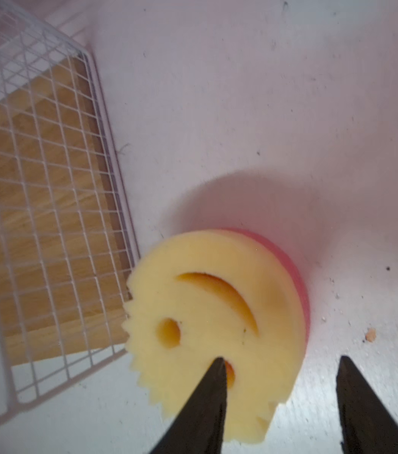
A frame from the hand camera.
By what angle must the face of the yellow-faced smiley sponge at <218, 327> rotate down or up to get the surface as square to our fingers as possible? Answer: turn it 24° down
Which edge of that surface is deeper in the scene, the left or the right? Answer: the left edge
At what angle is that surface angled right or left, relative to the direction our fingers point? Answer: 17° left
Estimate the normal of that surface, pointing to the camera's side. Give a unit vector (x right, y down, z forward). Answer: x=-0.54, y=0.06, z=-0.84
